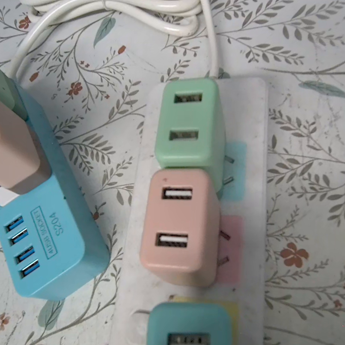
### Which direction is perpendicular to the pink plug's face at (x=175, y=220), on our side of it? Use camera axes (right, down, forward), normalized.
[-0.16, -0.43, -0.89]

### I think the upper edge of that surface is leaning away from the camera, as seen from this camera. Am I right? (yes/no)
yes

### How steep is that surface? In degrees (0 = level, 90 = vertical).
6°

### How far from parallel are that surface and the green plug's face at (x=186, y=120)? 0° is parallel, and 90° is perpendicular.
2°

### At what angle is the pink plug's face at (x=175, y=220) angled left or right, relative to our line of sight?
9° left

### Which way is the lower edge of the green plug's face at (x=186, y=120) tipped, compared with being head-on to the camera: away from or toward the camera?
toward the camera

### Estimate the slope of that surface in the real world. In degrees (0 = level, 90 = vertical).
7°

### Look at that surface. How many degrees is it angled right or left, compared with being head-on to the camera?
6° left

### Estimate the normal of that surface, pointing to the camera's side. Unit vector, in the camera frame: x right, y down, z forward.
[-0.13, -0.43, -0.89]

